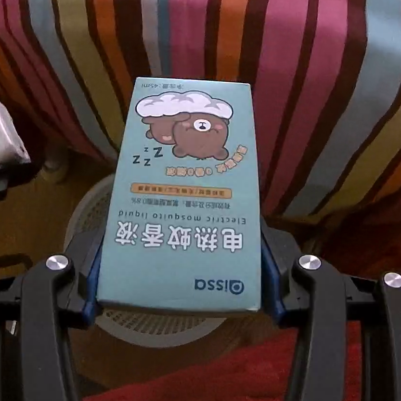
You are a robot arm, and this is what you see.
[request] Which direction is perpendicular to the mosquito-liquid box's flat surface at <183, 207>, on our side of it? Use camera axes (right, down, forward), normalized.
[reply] (0.07, -0.30, -0.95)
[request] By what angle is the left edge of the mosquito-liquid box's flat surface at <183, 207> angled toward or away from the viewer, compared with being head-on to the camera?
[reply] toward the viewer by 1 degree
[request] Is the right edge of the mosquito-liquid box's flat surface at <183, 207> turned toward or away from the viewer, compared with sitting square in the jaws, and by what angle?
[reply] away from the viewer by 1 degree
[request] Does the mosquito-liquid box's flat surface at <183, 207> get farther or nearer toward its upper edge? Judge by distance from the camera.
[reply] farther
